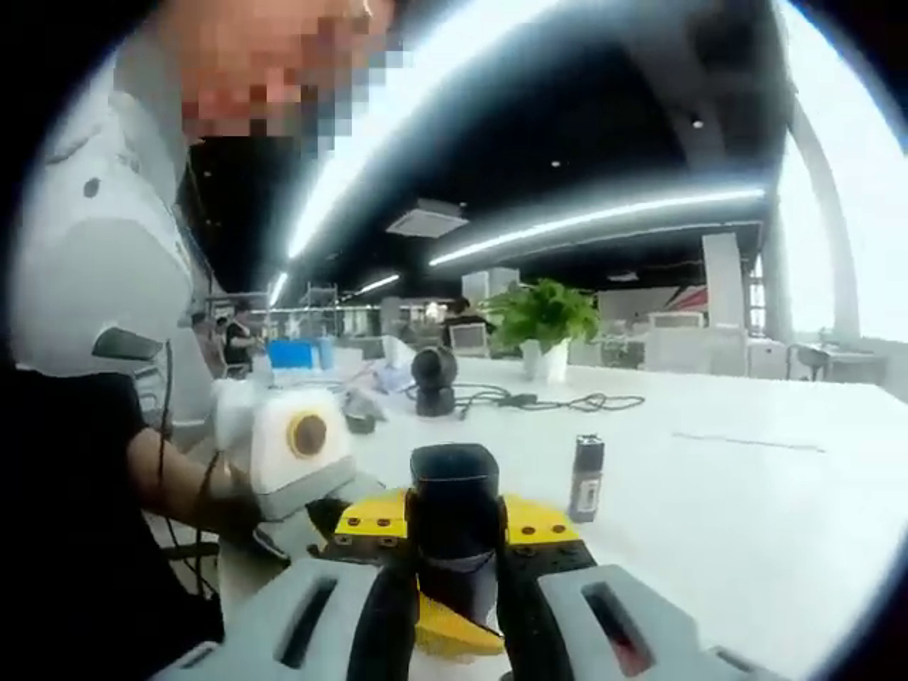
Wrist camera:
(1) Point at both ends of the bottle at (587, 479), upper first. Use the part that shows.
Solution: (590, 436) and (581, 522)
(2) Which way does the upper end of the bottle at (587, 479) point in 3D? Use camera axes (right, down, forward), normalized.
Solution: [-0.04, -1.00, -0.01]
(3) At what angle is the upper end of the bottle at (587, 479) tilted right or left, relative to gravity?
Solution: 1° left.
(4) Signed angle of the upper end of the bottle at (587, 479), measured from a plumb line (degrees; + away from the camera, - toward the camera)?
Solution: 2
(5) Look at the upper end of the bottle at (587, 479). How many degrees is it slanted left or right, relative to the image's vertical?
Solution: 6° right.
